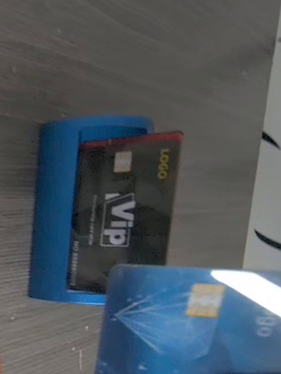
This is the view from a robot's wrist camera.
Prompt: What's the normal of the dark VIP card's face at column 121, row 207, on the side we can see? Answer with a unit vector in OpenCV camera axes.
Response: x=0.18, y=-0.13, z=-0.98

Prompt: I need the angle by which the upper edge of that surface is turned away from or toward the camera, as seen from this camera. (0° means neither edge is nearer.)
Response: away from the camera by 5°

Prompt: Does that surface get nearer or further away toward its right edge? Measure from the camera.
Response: further away

